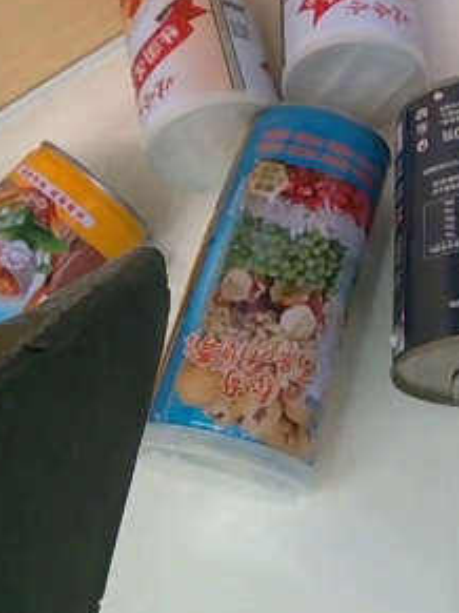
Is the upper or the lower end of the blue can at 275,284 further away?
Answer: the upper end
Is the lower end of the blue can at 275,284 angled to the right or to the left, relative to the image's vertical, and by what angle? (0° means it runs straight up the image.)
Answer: to the left by 18 degrees
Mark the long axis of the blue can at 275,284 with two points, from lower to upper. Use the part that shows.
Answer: 216,468 and 330,112
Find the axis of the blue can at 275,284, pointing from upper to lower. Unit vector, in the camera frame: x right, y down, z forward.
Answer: (-0.30, 0.91, -0.29)
